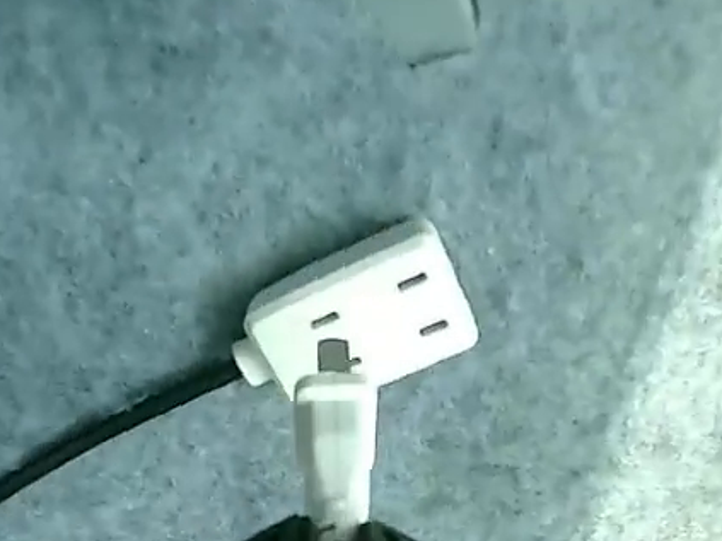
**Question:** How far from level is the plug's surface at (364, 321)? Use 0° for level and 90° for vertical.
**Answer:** 3 deg

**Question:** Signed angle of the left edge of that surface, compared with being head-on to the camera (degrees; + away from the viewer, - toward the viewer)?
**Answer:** 0

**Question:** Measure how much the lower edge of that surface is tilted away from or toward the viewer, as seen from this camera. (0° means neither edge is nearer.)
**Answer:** Away from the viewer by 16 deg

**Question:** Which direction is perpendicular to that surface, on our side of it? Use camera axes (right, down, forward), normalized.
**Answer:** [-0.01, 0.21, -0.98]

